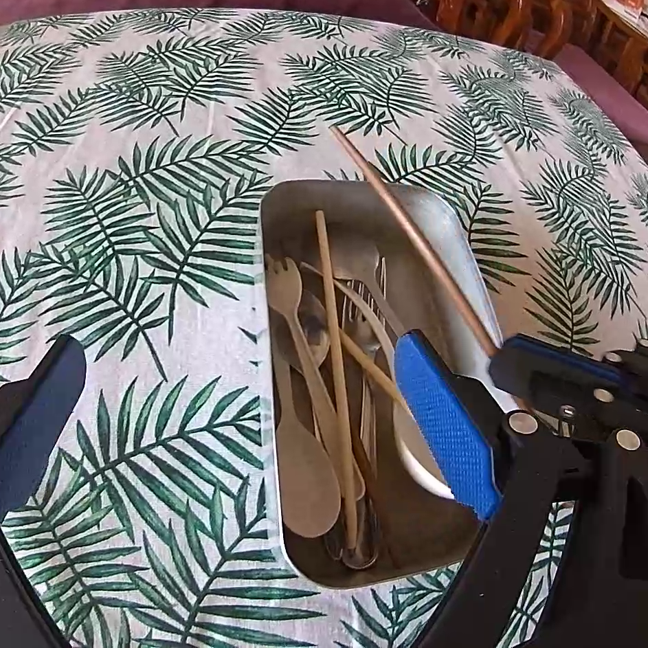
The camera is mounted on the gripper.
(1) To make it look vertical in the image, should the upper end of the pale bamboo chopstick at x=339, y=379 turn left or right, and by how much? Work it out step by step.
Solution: Ends: upper x=318, y=210; lower x=350, y=546
Result: turn it right by 5 degrees
